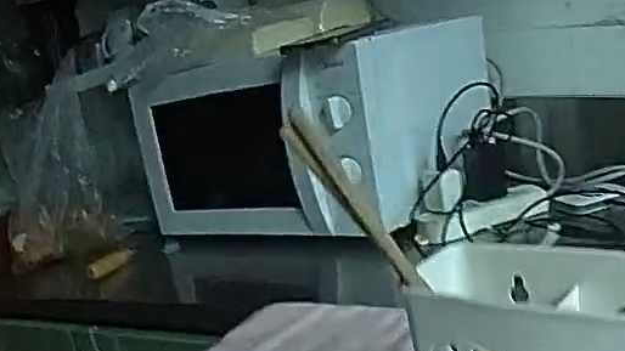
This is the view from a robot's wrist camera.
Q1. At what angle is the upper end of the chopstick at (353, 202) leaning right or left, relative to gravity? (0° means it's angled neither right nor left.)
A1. 27° left.

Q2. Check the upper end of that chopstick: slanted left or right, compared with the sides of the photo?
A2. Left.

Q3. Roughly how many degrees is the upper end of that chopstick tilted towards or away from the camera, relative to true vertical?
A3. 6° away from the camera.

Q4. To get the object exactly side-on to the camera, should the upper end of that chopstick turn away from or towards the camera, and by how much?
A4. Turn it 7° away from the camera.

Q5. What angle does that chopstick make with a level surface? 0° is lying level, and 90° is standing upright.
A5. 62°.

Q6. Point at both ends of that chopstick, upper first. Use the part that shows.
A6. (284, 115) and (423, 290)

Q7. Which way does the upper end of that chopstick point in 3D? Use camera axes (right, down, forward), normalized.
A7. (-0.62, -0.78, -0.06)

